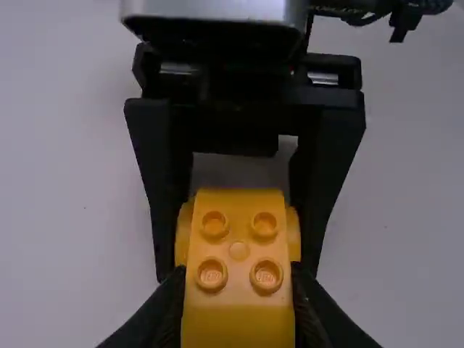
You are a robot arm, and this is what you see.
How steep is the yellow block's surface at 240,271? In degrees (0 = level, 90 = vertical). 3 deg
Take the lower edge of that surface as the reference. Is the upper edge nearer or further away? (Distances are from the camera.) Further away
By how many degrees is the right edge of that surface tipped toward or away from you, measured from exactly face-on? 0 deg
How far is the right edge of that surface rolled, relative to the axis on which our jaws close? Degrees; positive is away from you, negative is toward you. 0
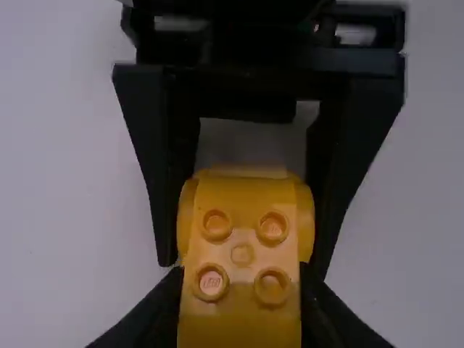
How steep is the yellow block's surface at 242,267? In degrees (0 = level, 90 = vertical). 1 deg
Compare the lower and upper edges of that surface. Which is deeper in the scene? Upper
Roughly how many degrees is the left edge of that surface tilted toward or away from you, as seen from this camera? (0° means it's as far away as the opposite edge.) 0 deg
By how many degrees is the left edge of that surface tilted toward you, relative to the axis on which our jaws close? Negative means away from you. 0
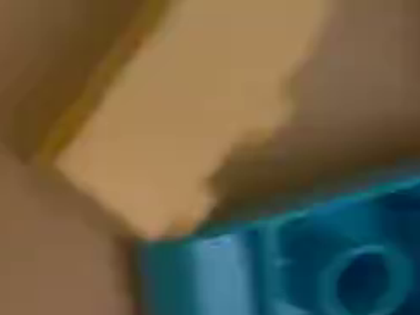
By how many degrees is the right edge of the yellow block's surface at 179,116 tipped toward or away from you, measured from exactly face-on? 20 deg away
